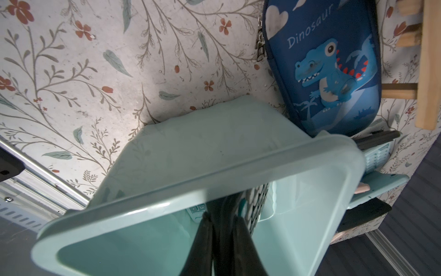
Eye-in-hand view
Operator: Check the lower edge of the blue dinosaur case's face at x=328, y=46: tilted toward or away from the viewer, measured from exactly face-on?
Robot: Away from the viewer.
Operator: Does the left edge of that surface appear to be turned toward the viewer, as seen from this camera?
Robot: Yes.
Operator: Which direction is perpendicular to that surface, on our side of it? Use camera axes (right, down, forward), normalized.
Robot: [0.12, 0.52, -0.84]
